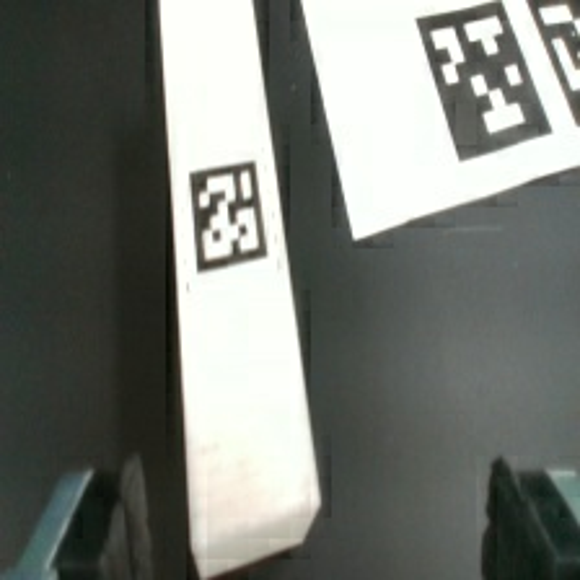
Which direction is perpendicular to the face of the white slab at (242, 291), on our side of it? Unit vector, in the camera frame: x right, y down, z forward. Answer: [0.10, -0.47, -0.88]
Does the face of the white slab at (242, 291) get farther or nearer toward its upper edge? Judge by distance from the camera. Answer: Farther
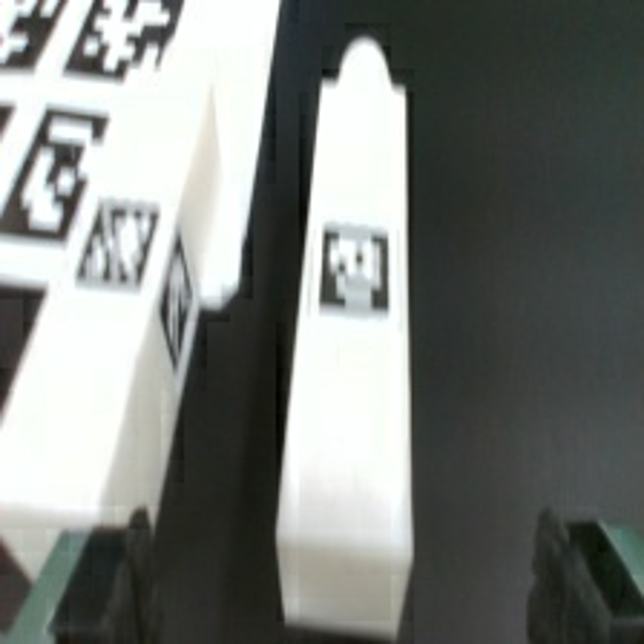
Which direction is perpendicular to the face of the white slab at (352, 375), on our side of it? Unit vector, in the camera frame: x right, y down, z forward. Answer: [0.00, -0.66, -0.75]
